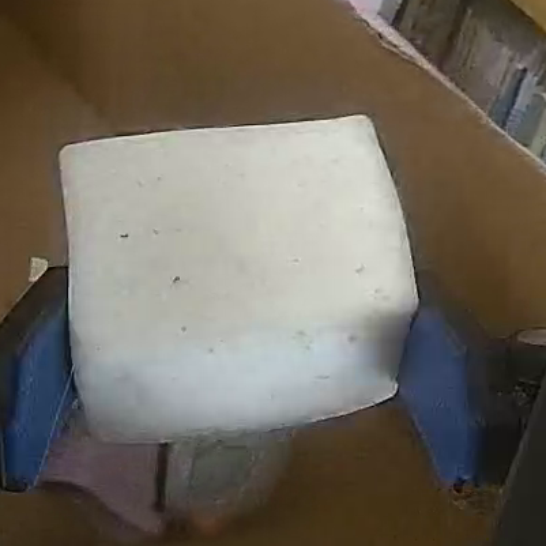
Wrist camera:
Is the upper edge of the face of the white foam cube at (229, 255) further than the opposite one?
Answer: Yes
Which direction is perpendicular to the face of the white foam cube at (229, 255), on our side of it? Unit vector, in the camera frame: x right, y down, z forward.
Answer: [0.03, -0.49, -0.87]
